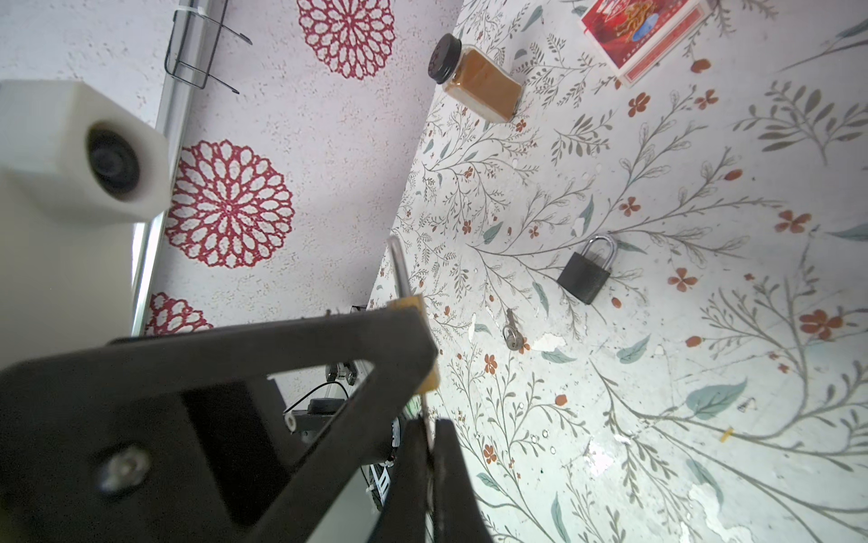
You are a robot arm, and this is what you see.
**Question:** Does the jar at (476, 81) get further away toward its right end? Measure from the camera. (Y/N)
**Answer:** Y

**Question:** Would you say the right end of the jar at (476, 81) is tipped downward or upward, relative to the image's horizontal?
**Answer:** downward

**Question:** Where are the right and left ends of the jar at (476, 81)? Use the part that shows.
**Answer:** (516, 111) and (434, 49)

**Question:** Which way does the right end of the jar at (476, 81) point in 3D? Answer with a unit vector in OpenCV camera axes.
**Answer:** (0.83, 0.25, 0.50)

